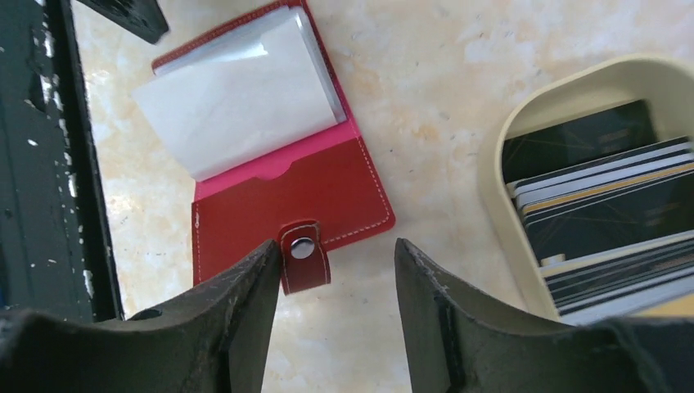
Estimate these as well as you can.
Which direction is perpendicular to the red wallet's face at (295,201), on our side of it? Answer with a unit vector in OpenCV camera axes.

[-0.29, -0.52, -0.81]

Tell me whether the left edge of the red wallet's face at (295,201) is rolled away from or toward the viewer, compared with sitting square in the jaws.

away

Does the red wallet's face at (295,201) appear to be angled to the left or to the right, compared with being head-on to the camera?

left

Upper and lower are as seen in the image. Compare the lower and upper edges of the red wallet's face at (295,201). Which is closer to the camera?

lower

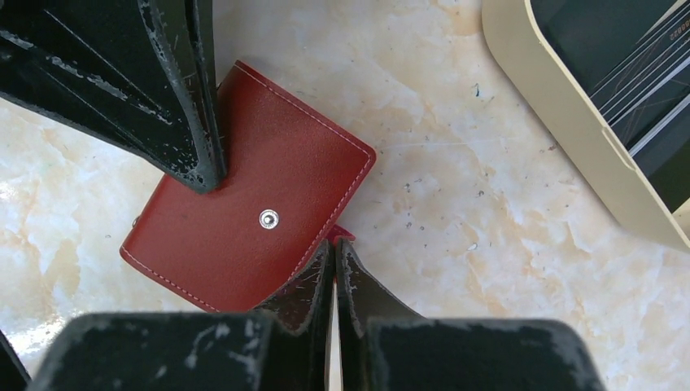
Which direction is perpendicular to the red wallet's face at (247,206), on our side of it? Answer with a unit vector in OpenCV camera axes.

[0.02, 0.13, -0.99]

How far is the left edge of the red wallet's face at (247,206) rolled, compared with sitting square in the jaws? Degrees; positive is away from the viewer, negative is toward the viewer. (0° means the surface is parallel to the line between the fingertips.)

-1

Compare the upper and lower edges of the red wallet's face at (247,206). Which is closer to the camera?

upper

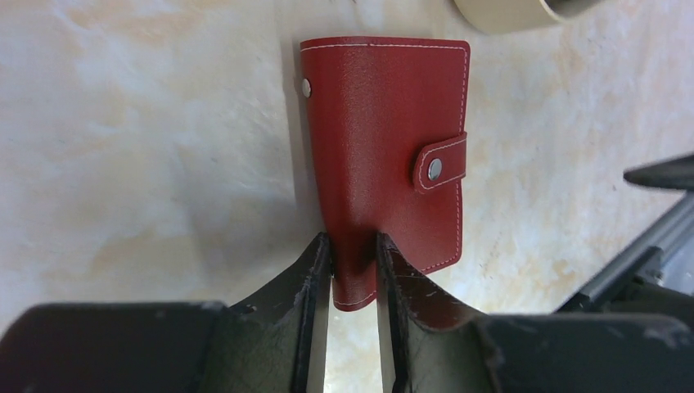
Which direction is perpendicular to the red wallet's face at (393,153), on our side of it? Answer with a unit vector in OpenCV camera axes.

[0.53, 0.21, -0.82]

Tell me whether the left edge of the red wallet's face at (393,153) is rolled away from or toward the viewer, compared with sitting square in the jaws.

toward

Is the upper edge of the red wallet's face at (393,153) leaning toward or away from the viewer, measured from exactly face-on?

toward

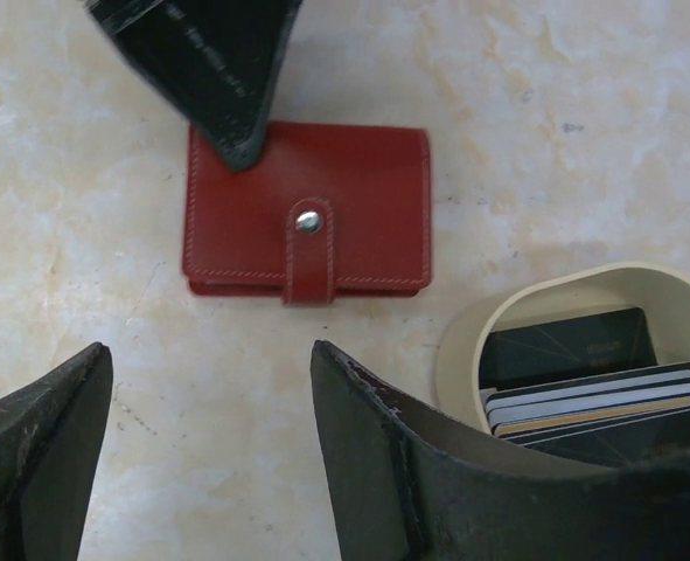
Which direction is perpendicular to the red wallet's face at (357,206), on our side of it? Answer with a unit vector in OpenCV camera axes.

[0.23, -0.14, -0.96]

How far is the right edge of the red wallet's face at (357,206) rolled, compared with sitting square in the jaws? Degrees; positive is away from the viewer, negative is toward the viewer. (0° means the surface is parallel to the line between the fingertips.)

-1

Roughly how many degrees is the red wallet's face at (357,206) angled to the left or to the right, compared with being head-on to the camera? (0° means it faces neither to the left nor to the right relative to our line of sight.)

15 deg right

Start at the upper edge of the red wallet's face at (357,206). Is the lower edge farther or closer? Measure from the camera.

closer

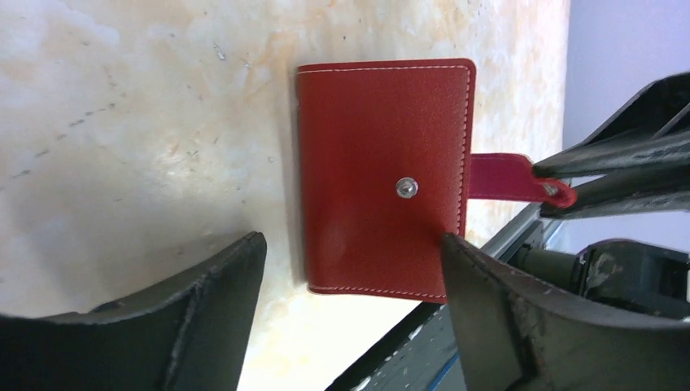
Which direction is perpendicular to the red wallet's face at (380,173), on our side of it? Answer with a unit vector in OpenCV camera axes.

[-0.26, 0.18, -0.95]

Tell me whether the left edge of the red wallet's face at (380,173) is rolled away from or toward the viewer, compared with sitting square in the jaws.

away

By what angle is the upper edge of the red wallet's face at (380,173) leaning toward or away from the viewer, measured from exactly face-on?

7 deg toward

